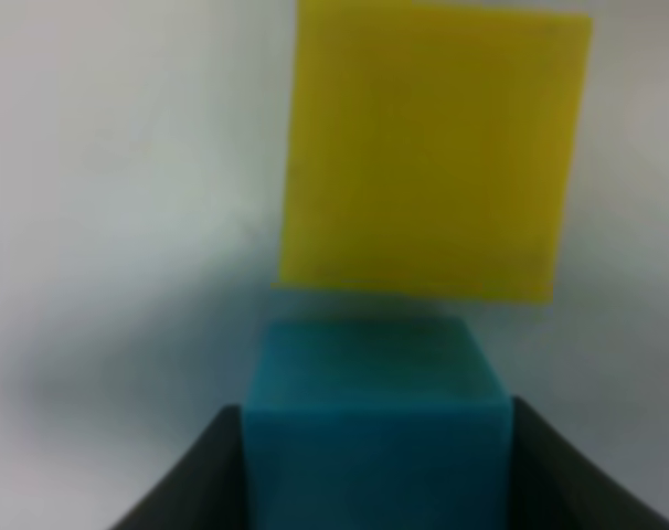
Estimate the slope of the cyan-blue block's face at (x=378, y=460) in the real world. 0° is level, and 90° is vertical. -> 3 deg.
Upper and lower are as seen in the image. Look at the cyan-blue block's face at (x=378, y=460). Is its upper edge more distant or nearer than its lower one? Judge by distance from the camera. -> Nearer.
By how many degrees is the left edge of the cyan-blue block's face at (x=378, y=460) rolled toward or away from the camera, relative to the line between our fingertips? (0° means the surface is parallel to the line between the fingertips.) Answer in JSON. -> {"direction": "toward", "degrees": 1}
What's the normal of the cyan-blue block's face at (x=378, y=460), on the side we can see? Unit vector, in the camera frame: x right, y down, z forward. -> [0.03, 0.22, -0.97]
